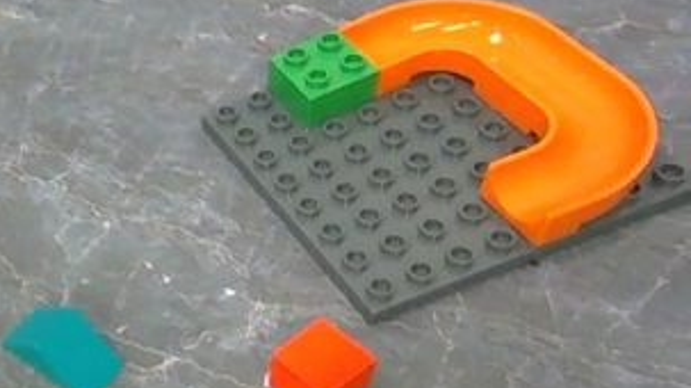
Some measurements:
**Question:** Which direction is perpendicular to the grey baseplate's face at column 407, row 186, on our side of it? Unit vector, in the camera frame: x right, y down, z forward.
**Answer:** (0.08, -0.61, -0.79)

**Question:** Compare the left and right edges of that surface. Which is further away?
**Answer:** The right edge.

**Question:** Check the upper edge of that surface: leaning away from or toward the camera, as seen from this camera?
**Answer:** Away from the camera.

